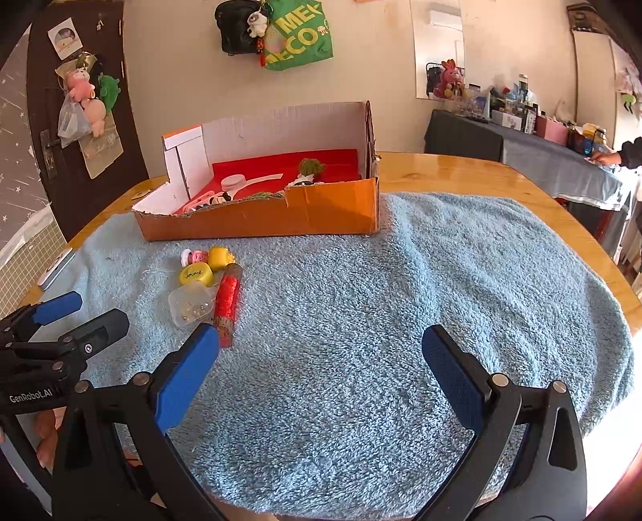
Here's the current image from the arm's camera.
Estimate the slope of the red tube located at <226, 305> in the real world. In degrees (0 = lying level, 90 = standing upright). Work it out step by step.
Ends: lower <222, 348>; upper <232, 262>
Axis, upper to lower (right, down, forward): [0.17, 0.63, -0.76]
Up: [-0.09, -0.77, -0.63]
Result: 1 degree
